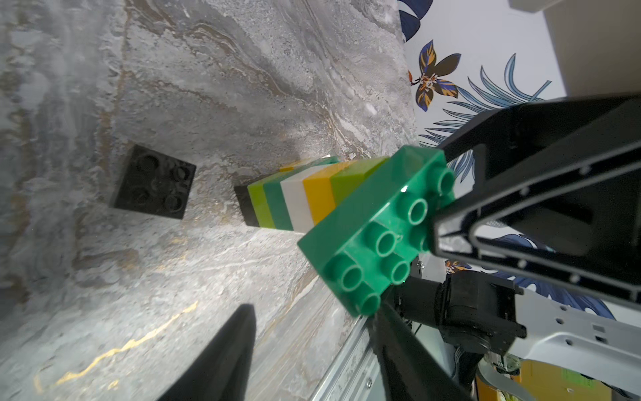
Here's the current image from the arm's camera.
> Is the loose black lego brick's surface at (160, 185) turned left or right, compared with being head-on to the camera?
Right
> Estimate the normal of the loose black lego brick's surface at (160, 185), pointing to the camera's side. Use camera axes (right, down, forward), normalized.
[0.70, 0.01, -0.71]
